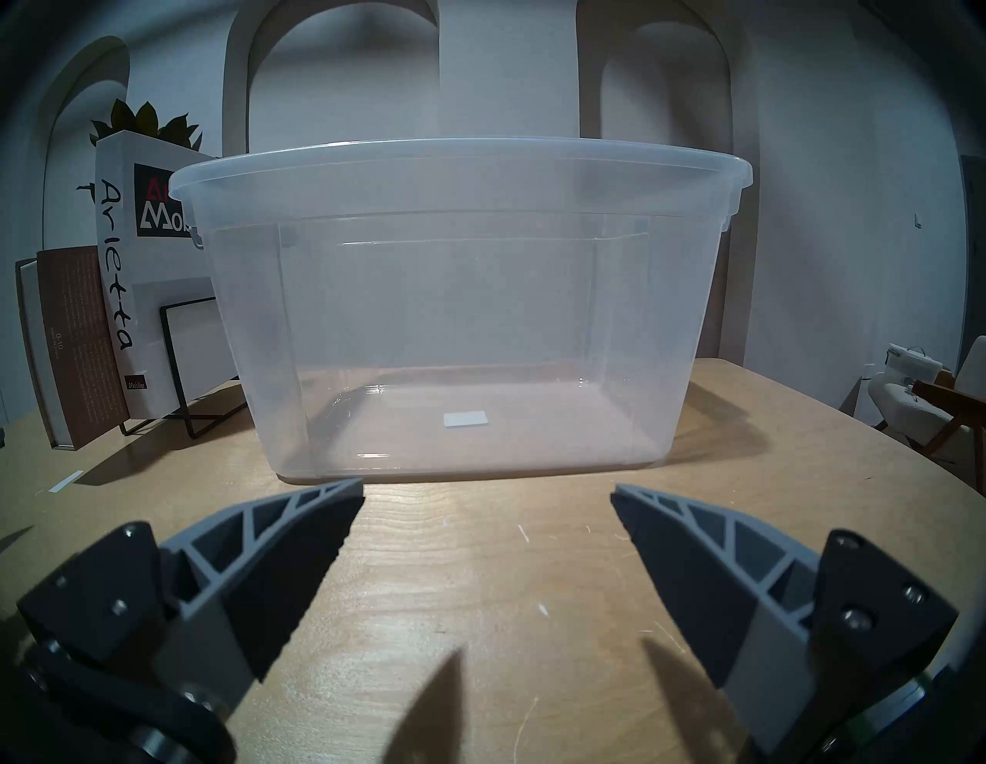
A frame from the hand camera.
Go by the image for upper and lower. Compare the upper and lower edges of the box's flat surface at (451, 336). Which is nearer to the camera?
Upper.

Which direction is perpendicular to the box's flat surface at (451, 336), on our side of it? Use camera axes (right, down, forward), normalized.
[0.09, 0.37, -0.93]

